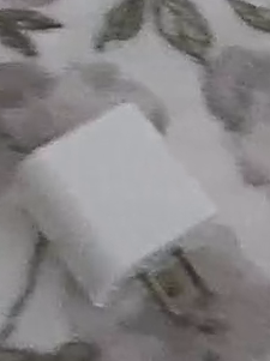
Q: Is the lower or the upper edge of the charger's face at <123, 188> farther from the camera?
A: the upper edge
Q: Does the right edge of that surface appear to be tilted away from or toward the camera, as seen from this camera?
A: away from the camera
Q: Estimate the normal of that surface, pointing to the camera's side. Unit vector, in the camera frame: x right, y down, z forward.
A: x=0.19, y=-0.46, z=-0.87
